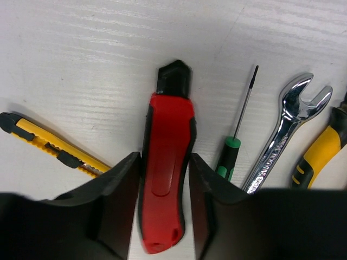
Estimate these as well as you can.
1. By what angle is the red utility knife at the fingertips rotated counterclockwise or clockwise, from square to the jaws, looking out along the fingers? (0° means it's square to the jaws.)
Clockwise by 7 degrees
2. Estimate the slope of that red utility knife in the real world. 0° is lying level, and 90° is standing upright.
8 degrees
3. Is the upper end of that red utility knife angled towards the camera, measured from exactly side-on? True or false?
True
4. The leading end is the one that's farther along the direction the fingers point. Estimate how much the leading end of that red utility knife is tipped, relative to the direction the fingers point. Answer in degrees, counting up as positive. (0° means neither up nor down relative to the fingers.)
62
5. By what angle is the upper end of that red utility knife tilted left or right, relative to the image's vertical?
Right by 7 degrees
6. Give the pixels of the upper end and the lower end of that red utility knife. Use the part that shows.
<177, 60> and <155, 254>
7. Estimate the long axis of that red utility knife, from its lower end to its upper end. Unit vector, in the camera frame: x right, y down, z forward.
x=0.11, y=-0.93, z=-0.36
